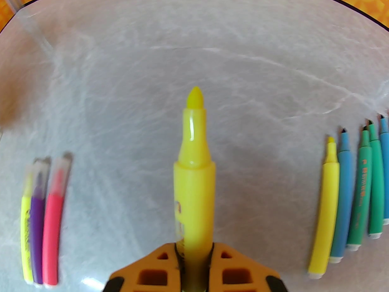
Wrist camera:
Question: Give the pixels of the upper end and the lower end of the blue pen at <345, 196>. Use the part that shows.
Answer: <343, 128> and <336, 263>

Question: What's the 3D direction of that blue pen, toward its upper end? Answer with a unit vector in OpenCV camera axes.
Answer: [0.20, -0.92, 0.34]

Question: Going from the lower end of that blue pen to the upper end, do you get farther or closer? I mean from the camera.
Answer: farther

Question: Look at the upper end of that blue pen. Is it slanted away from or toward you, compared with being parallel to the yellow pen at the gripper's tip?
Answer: away

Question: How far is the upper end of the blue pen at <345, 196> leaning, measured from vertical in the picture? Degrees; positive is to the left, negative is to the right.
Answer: -3

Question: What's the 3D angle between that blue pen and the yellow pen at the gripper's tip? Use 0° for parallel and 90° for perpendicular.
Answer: 25 degrees

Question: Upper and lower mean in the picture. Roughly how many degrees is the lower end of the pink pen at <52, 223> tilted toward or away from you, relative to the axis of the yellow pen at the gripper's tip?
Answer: 14 degrees toward

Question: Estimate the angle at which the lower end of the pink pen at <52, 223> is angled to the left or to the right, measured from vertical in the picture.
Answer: 6 degrees left

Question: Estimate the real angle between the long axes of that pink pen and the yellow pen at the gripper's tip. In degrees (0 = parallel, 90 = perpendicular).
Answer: 24 degrees

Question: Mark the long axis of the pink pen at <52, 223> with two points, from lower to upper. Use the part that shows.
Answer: <49, 287> and <64, 158>

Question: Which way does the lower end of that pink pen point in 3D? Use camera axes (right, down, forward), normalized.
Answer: [-0.09, 0.93, -0.37]

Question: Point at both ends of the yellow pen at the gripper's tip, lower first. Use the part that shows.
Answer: <195, 291> and <192, 87>

